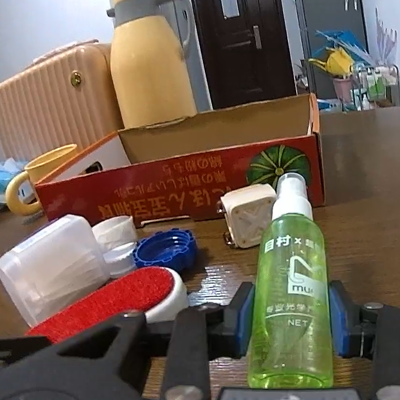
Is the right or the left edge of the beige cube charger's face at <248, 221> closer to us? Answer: the left edge
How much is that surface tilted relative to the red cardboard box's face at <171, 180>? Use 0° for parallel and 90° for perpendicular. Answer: 22 degrees
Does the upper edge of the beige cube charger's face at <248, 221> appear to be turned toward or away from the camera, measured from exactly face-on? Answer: toward the camera
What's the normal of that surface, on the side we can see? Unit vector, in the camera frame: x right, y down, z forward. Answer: (0.10, 0.32, -0.94)
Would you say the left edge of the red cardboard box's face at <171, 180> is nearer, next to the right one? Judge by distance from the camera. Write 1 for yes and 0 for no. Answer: 0
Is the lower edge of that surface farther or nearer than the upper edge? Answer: farther
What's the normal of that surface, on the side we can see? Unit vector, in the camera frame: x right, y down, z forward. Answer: (-0.24, 0.48, -0.84)
